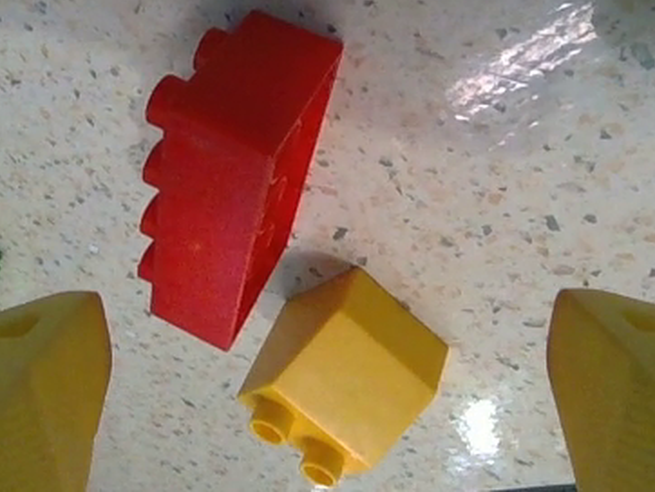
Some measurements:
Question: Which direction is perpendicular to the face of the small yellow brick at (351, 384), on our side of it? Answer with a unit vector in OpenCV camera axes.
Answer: x=0.16, y=0.27, z=-0.95

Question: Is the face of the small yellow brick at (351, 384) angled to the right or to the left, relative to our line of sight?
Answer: right

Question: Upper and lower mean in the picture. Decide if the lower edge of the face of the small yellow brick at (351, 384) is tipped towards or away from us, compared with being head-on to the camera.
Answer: away

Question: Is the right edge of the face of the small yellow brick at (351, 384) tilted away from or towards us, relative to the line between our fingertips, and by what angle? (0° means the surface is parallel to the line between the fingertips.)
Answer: 9 degrees away

